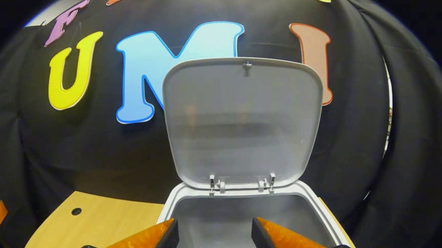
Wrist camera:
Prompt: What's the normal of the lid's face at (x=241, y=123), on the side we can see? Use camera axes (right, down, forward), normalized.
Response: [0.01, 0.33, -0.94]

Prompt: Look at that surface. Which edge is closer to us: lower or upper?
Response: The upper edge.

